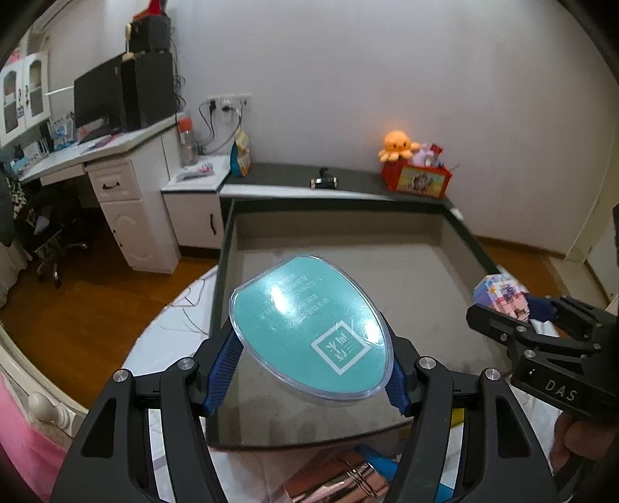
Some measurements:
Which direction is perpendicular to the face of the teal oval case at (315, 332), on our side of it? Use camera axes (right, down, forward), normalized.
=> (0.05, -0.66, -0.75)
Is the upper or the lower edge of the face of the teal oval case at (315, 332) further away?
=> upper
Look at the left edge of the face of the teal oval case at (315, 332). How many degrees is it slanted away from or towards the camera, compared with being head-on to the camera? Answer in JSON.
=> {"direction": "towards", "degrees": 5}
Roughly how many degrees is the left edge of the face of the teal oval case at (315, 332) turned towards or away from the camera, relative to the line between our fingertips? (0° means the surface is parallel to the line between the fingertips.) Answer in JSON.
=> {"direction": "towards", "degrees": 1}
